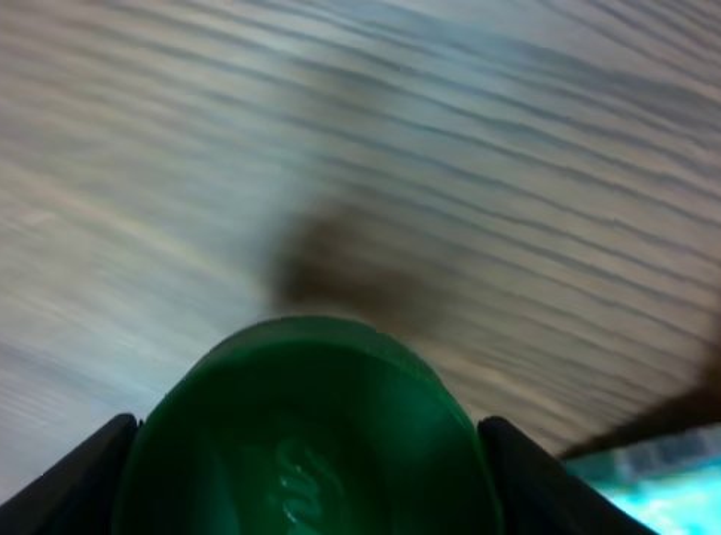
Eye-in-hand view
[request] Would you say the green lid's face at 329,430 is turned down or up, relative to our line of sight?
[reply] Down.
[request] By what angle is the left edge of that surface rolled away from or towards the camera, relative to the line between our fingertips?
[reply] 1 degree away from the camera.
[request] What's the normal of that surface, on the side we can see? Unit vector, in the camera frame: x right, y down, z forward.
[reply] [0.05, 0.14, -0.99]
